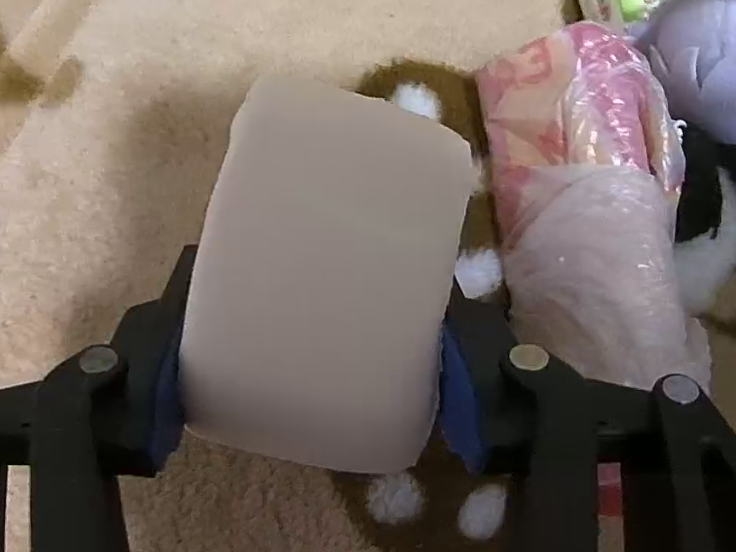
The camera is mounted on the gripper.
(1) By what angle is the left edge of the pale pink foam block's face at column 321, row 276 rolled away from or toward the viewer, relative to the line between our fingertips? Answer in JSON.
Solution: {"direction": "toward", "degrees": 5}
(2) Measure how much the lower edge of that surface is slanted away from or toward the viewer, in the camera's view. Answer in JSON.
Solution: {"direction": "toward", "degrees": 3}
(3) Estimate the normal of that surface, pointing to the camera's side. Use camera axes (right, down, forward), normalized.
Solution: [0.20, -0.06, -0.98]
